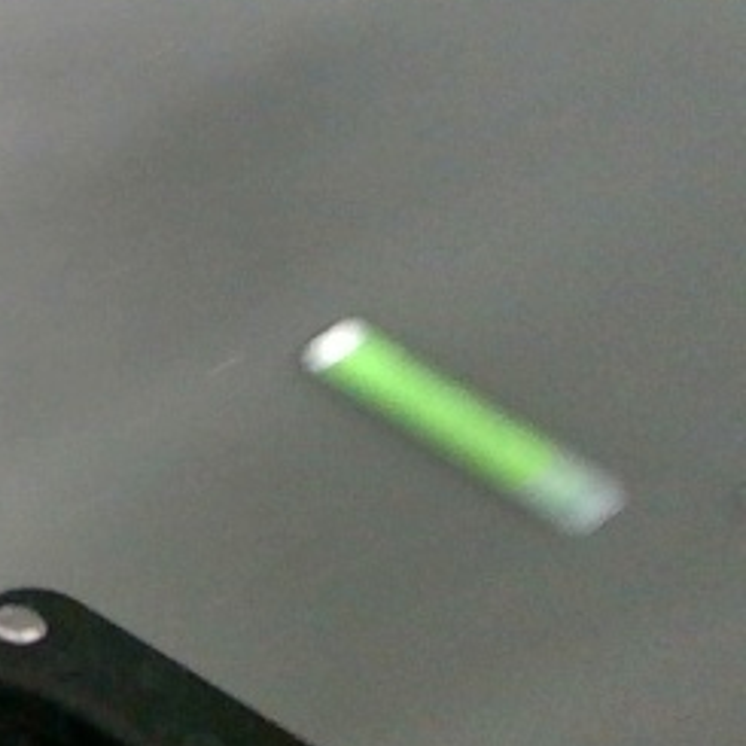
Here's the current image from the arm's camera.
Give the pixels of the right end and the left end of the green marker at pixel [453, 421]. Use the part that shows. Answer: [612, 520] and [314, 335]
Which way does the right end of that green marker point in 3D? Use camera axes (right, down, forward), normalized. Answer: [0.69, 0.45, 0.57]
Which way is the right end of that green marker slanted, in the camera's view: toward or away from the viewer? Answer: away from the viewer
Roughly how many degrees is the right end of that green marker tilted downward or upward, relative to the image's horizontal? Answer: 32 deg downward
